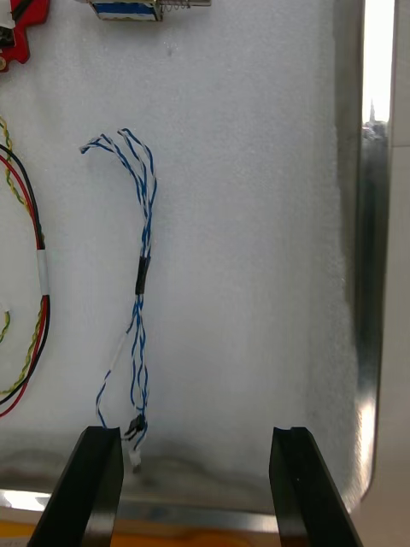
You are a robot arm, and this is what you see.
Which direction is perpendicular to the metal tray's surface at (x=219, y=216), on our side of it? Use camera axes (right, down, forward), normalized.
(-0.12, 0.17, -0.98)

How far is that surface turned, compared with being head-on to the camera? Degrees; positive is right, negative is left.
-4

